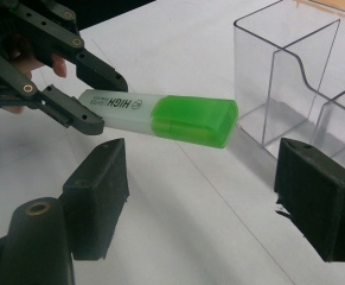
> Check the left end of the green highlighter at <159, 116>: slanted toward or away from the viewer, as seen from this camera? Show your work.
Ends: left <78, 105>; right <236, 126>
Axis, right to left (right, down, forward): (-0.82, -0.16, 0.55)
Result: Away from the viewer
